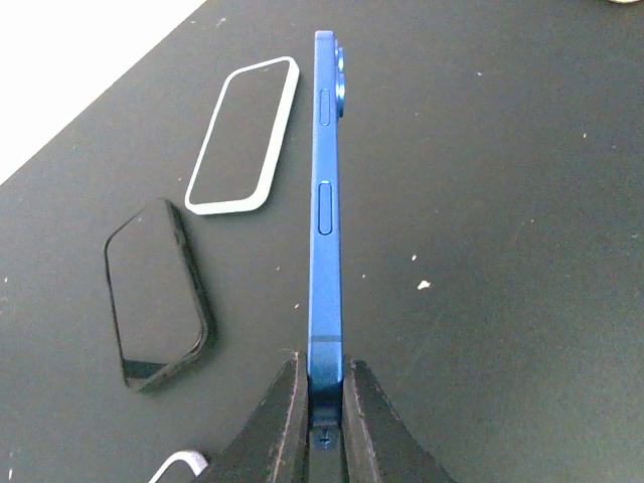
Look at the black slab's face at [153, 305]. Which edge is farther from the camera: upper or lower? the upper edge
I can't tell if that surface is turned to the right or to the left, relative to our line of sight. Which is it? to the left
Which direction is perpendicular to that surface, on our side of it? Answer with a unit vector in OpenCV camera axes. [-0.42, -0.40, -0.82]
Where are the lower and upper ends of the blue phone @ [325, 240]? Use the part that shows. [322, 448] and [329, 31]
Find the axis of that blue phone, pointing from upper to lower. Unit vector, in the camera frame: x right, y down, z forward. [-0.02, 0.85, -0.52]
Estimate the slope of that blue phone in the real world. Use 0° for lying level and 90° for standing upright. 4°
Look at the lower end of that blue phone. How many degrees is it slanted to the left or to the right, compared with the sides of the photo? to the left by 1°
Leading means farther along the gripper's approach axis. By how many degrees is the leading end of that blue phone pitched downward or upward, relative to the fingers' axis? upward by 34°
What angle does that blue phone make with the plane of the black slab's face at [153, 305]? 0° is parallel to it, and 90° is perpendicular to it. 5°
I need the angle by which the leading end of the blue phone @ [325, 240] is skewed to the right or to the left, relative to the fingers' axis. to the right by 1°
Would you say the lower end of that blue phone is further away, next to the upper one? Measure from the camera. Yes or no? no
